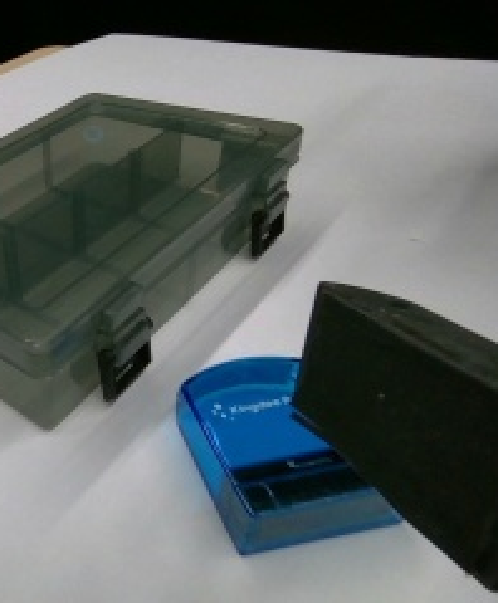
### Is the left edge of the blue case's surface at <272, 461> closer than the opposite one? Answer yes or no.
yes

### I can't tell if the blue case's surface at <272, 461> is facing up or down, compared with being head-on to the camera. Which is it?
up

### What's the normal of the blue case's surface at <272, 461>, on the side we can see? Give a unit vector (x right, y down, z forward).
x=0.12, y=-0.79, z=-0.61

